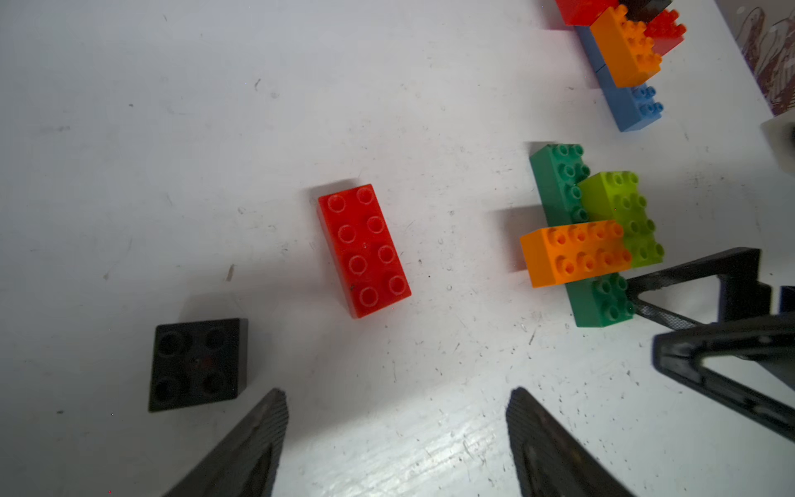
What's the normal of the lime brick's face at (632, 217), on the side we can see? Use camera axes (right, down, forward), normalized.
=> x=0.26, y=-0.21, z=-0.94
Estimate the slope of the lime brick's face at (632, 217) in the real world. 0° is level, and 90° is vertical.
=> 3°
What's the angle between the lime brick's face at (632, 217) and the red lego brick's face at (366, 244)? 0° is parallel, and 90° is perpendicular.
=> 1°
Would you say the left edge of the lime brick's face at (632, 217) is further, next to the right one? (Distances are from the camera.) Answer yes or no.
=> no
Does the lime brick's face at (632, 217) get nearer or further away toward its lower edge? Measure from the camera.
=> nearer
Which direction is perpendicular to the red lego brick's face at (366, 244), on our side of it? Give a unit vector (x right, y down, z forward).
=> x=0.27, y=-0.22, z=-0.94
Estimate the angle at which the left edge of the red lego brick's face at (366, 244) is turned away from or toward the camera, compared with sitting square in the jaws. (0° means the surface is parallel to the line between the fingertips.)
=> 16° toward
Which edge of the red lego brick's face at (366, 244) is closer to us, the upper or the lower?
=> lower
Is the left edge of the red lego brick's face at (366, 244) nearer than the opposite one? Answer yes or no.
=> yes
